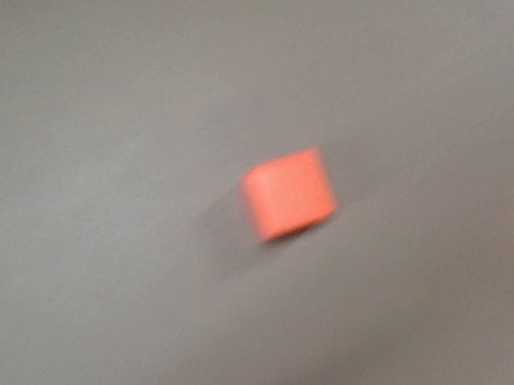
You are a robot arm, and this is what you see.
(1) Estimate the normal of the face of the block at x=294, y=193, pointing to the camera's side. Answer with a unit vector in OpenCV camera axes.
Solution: (0.13, -0.14, -0.98)
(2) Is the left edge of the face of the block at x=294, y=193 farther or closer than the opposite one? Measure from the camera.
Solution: closer
